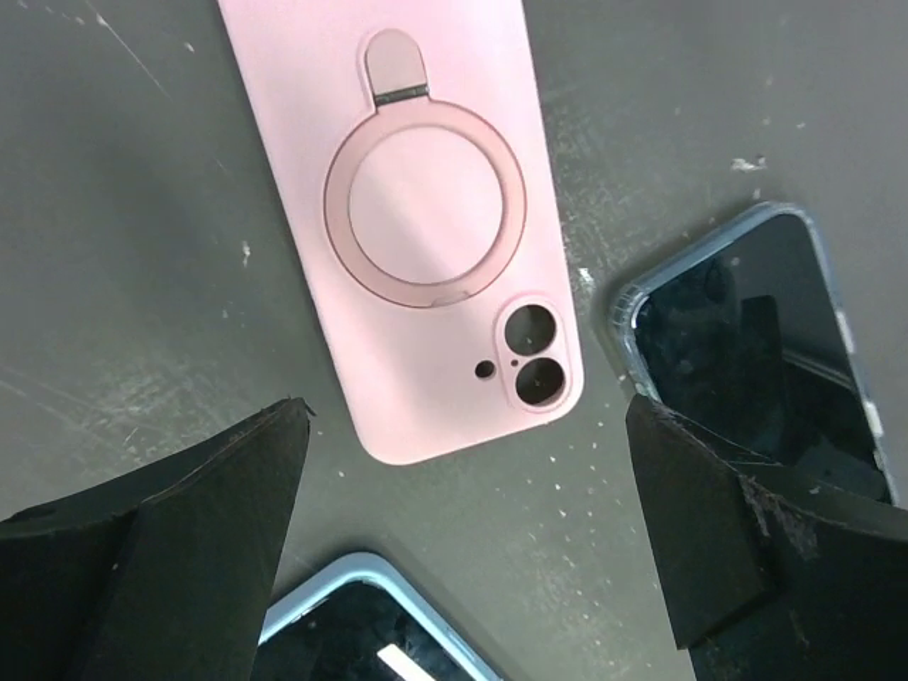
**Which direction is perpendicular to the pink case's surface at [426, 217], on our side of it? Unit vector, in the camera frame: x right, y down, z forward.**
[0.18, 0.28, -0.94]

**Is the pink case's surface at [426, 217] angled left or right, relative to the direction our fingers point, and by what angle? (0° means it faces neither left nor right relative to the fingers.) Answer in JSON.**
{"direction": "right", "degrees": 14}

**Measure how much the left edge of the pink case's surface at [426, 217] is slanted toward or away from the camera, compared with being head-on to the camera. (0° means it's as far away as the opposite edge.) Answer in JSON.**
{"direction": "toward", "degrees": 8}

